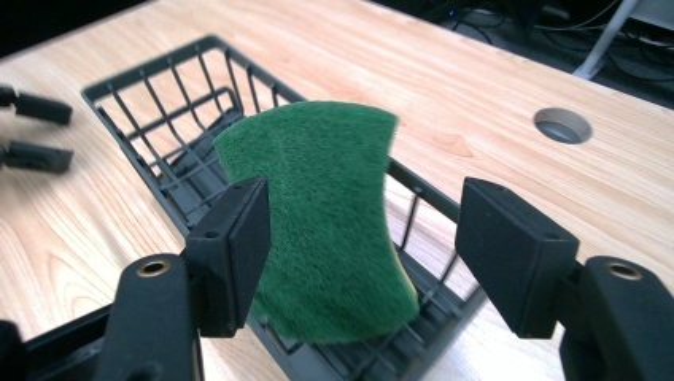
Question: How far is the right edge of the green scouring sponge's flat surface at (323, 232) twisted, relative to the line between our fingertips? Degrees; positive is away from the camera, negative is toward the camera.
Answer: -7

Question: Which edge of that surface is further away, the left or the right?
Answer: the left edge

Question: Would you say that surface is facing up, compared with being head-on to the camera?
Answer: no

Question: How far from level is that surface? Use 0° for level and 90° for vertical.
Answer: 42°

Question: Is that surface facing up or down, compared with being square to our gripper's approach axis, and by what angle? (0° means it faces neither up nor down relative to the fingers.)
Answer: up by 14°

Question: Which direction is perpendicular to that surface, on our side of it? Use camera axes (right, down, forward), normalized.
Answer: [-0.12, 0.07, -0.99]

